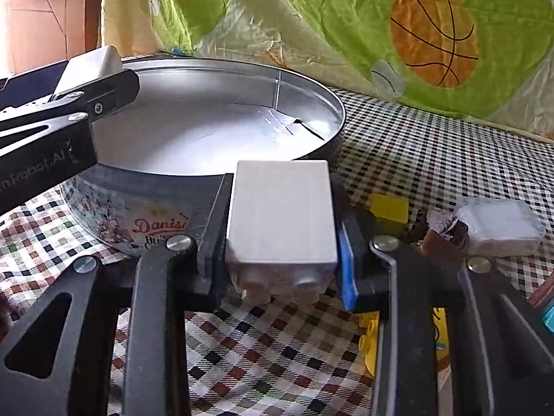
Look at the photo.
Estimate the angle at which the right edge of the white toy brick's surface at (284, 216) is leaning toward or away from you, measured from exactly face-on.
0°.
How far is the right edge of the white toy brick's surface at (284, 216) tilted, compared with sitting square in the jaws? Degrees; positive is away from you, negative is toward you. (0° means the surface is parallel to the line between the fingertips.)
-1
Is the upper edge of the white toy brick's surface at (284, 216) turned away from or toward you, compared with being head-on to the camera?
Away.
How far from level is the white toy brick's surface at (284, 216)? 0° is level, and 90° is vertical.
19°.
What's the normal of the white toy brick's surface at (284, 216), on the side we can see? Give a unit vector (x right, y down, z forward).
(-0.02, -0.56, -0.83)
